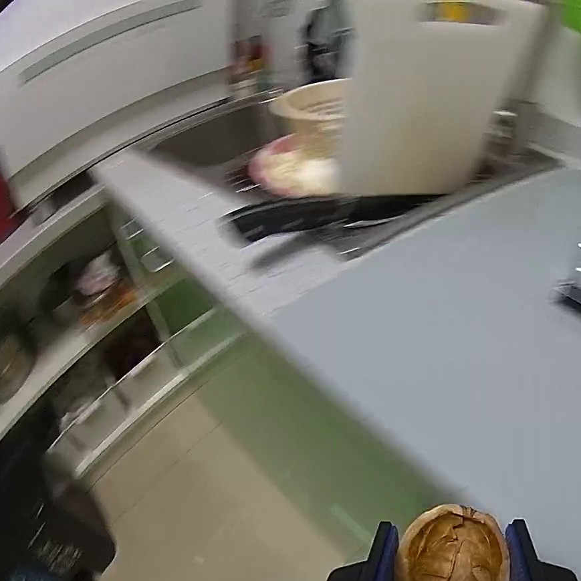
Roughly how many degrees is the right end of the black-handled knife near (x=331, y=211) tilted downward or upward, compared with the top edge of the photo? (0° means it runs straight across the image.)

Upward by 6°

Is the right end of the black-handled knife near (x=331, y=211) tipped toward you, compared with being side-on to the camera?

No

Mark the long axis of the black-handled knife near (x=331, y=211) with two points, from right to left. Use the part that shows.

(x=436, y=204) and (x=227, y=227)

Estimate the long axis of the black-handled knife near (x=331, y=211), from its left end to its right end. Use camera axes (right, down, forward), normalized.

[0.81, -0.22, 0.54]

